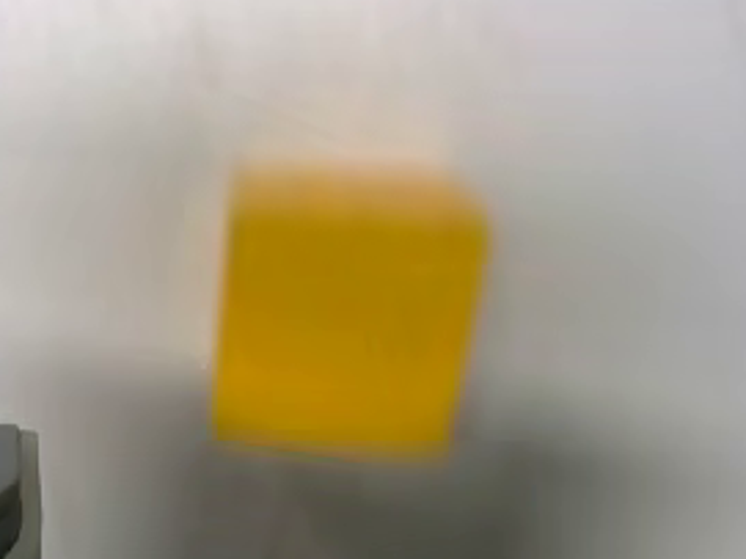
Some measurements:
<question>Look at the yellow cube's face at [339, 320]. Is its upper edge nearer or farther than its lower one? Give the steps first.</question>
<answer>Normal (right, down, forward): [0.10, 0.21, -0.97]
Result: Nearer.</answer>
